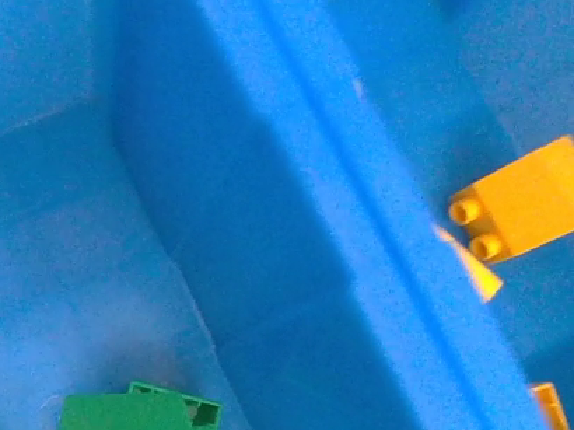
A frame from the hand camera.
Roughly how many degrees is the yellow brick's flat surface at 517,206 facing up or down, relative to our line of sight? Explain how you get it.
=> Normal (right, down, forward): (-0.37, 0.07, -0.93)
Result: down by 4 deg
